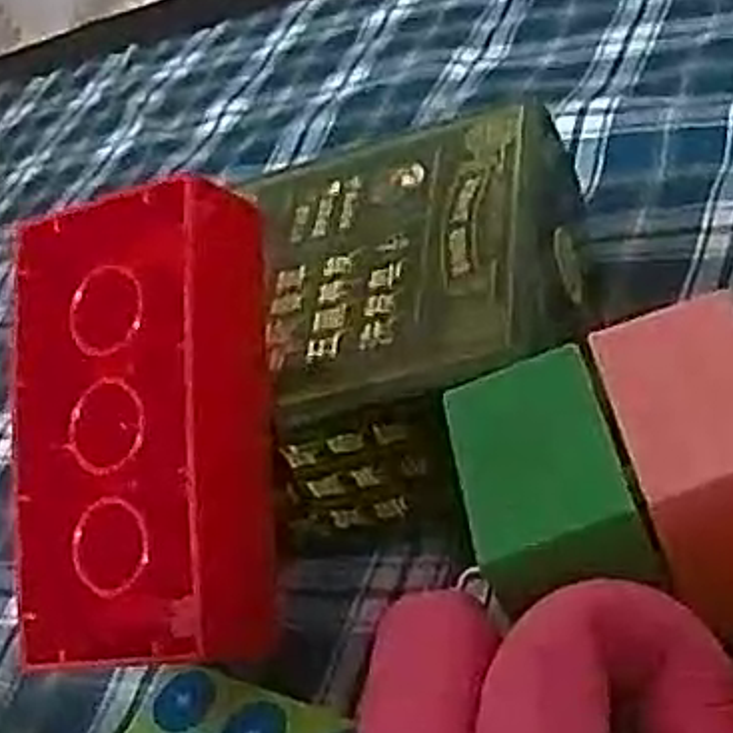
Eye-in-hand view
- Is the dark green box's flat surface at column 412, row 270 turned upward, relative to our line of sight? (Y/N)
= Y
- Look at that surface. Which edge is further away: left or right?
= left
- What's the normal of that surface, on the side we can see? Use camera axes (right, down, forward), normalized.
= [-0.41, -0.67, -0.62]
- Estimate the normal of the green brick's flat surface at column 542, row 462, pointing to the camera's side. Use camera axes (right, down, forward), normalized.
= [-0.41, -0.69, -0.60]
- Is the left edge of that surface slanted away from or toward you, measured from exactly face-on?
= away
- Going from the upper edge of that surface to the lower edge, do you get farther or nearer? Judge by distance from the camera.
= nearer
